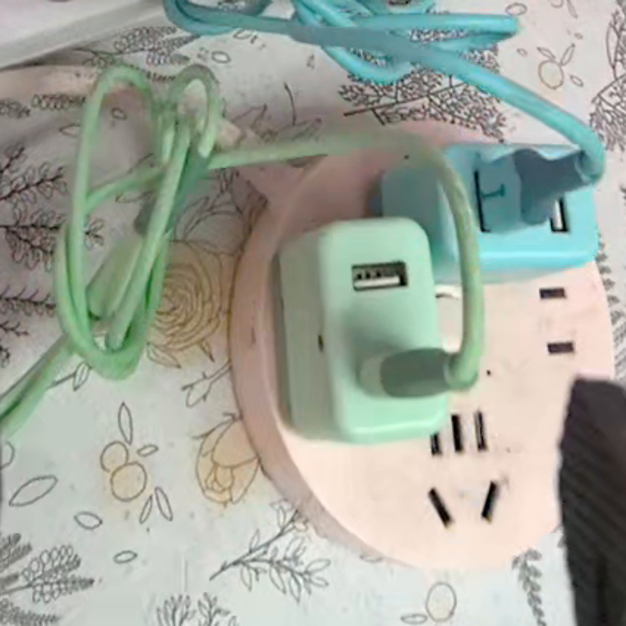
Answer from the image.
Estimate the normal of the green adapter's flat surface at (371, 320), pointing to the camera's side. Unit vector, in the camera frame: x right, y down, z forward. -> (0.25, -0.08, -0.97)
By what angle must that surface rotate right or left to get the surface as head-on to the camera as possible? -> Turn it 17° left
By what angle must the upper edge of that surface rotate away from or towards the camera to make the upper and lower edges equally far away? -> Turn it 5° towards the camera
